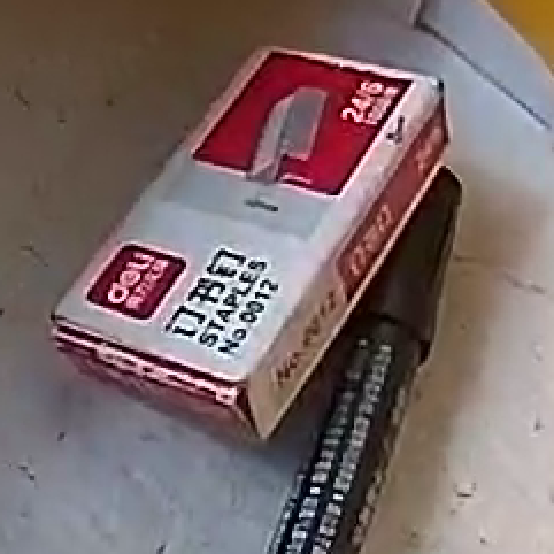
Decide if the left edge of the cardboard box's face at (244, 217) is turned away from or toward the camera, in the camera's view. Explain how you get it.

Normal (right, down, forward): [-0.19, -0.65, -0.73]
Result: away from the camera

